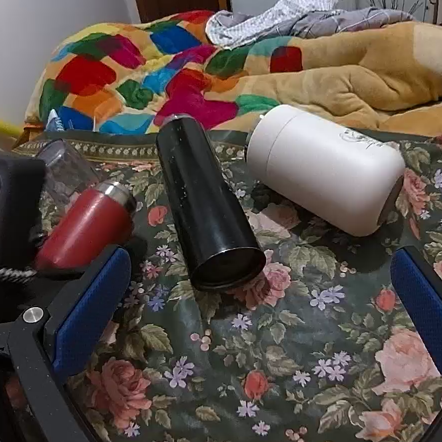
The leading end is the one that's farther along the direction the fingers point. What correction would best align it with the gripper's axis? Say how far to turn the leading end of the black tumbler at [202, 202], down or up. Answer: Turn it down by 28°.
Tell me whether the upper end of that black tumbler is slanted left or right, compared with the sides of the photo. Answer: Left.
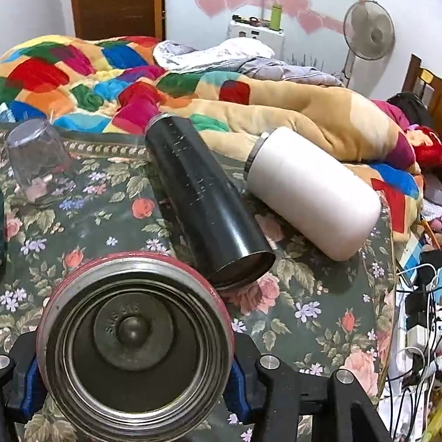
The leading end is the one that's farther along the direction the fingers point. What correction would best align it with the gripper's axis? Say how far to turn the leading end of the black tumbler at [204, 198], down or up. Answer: Turn it down by 41°.
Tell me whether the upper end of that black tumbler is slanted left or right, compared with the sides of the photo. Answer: Left.
